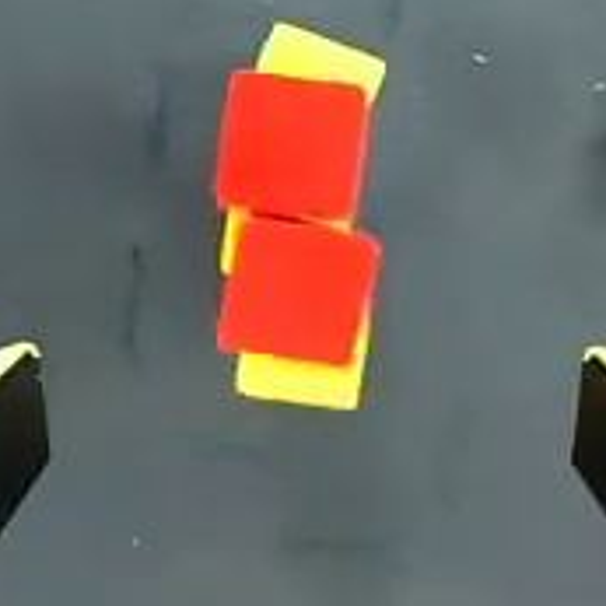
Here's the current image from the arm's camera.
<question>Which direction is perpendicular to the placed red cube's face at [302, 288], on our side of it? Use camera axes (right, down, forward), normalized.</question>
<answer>[0.06, 0.20, -0.98]</answer>
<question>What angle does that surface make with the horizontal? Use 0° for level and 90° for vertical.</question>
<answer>5°</answer>
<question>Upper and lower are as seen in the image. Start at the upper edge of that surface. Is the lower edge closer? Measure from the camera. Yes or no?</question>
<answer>no</answer>
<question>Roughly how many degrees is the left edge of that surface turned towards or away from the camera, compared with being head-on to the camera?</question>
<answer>4° towards</answer>
